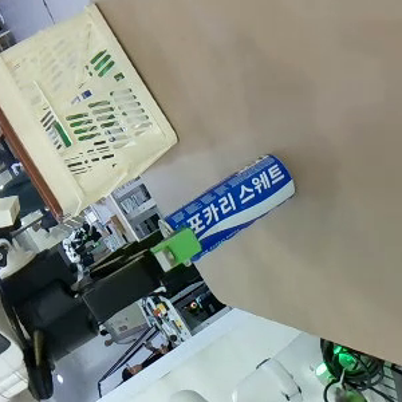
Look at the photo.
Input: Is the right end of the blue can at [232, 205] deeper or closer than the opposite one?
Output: Deeper
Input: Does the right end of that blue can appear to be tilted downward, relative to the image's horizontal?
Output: No
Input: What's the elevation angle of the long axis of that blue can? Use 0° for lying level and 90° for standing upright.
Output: 87°
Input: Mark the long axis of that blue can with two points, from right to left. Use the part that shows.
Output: [287, 170] and [178, 241]
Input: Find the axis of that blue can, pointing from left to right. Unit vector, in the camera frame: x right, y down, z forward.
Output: x=0.81, y=-0.53, z=0.25
